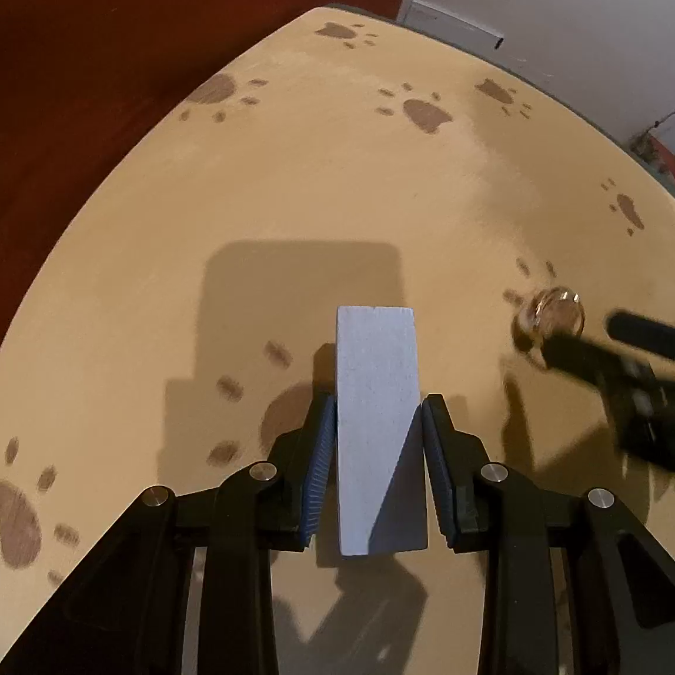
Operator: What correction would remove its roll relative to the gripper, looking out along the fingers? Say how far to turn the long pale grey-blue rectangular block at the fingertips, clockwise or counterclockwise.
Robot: Turn it 3 degrees clockwise
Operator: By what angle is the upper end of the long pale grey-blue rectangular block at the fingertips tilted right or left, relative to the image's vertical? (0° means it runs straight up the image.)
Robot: 3 degrees left
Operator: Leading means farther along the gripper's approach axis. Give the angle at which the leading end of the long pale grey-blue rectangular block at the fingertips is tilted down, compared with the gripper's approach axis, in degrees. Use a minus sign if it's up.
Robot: -50
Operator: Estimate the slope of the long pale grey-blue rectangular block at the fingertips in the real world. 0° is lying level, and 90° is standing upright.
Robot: 2 degrees
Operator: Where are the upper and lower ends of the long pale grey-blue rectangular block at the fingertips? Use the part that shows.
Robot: (374, 304) and (385, 555)
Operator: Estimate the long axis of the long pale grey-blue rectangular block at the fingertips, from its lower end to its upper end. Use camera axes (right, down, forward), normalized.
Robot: (0.00, -0.94, 0.35)
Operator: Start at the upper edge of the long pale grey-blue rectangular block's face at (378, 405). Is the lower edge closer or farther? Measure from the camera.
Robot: Closer
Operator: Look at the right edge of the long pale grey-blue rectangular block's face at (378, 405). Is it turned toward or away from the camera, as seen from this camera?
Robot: Away
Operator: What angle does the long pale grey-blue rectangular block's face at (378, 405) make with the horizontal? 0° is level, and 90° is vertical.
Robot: 5 degrees
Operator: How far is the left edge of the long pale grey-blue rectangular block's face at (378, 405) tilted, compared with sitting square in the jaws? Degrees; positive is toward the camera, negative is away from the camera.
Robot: 10
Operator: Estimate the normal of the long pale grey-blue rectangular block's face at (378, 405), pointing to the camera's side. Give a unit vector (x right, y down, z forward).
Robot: (0.09, -0.36, -0.93)
